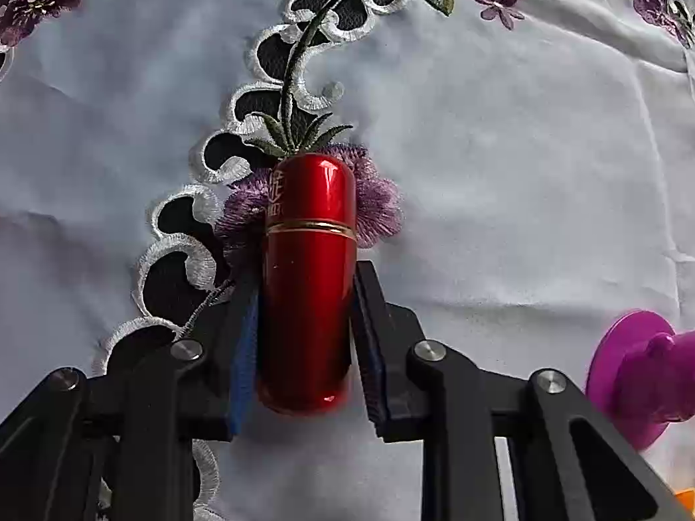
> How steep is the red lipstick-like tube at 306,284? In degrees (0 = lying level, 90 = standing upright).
10 deg.
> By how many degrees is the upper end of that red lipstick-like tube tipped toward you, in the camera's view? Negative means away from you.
0
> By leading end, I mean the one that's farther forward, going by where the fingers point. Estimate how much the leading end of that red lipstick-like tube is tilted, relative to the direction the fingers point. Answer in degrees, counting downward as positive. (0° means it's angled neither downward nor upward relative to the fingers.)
-58
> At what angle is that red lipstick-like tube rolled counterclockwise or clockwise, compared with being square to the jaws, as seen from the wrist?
4 deg clockwise.
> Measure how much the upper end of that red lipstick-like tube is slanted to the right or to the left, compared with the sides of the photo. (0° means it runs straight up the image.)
3 deg to the right.
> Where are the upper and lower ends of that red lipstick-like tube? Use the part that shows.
314,153 and 299,414
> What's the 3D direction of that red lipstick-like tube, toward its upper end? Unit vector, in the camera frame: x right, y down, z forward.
[0.04, -1.00, 0.07]
